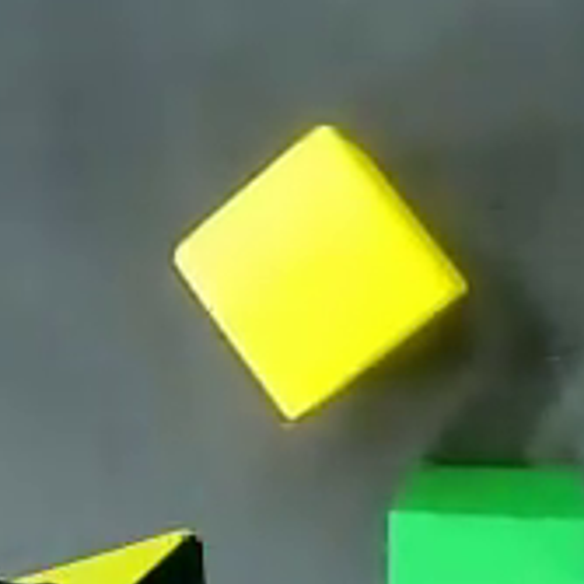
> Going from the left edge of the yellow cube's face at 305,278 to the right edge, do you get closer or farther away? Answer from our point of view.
Closer
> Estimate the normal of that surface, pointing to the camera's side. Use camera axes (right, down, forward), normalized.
[-0.29, 0.03, -0.96]
